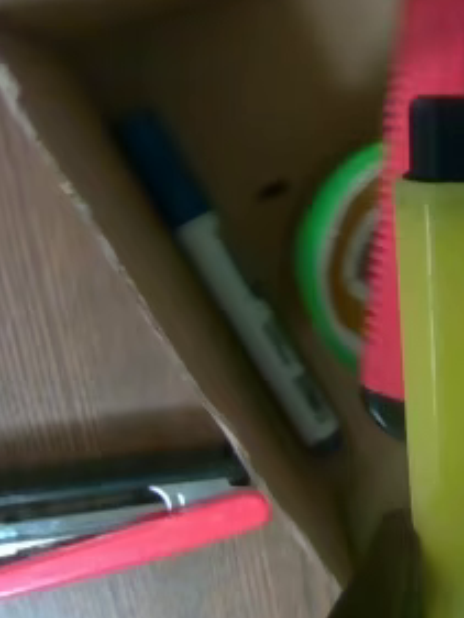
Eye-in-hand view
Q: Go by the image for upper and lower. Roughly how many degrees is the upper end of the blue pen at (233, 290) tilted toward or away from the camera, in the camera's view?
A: Toward by 12 deg.
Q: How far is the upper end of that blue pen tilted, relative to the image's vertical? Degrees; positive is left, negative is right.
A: 32
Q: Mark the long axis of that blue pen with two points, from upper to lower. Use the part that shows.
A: (125, 116) and (332, 450)
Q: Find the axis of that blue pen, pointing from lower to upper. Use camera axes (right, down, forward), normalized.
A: (-0.50, -0.84, -0.22)
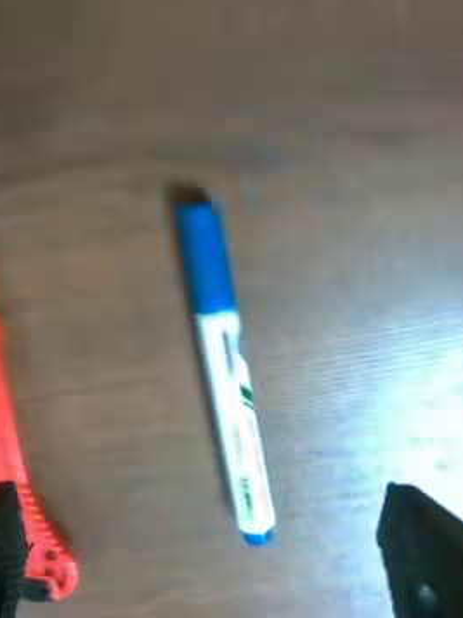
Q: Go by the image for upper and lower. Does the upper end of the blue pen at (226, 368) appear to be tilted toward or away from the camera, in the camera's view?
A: Toward.
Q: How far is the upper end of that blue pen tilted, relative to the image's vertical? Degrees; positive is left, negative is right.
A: 11
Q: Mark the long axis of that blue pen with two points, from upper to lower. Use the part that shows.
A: (193, 202) and (260, 544)
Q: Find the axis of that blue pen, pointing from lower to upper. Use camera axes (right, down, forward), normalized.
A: (-0.18, -0.94, -0.28)
